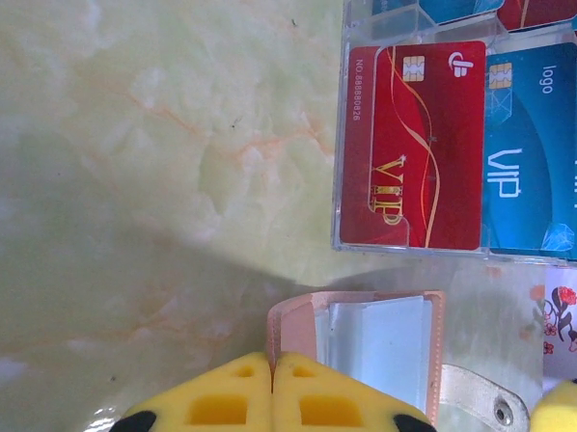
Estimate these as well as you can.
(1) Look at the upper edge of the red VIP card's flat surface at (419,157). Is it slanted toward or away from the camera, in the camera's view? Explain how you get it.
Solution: Normal (right, down, forward): x=-0.18, y=-0.09, z=-0.98
Result: away from the camera
